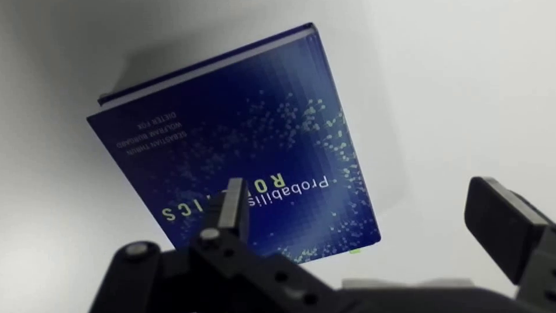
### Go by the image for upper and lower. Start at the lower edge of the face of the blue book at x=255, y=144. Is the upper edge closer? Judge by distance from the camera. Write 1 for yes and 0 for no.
1

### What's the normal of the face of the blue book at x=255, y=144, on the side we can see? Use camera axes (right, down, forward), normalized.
x=0.02, y=0.53, z=-0.85

